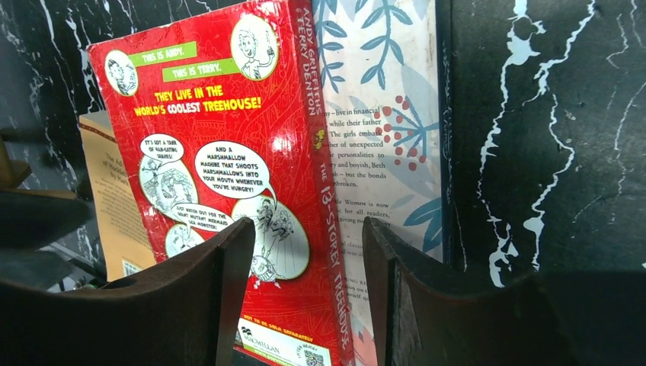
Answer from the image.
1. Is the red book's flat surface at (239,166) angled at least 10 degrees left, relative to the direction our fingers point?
Yes
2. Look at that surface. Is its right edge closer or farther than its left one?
Closer
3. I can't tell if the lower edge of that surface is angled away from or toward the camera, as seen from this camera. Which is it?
Away
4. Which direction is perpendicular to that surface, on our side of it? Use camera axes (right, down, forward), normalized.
x=-0.47, y=0.35, z=-0.81
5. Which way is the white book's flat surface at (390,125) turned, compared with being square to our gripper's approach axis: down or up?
Up
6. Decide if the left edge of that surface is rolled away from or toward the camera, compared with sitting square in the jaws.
Away
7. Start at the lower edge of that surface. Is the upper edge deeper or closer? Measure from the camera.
Closer
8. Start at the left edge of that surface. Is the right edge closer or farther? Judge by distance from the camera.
Closer
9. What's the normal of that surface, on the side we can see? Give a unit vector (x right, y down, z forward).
x=-0.50, y=0.36, z=-0.79
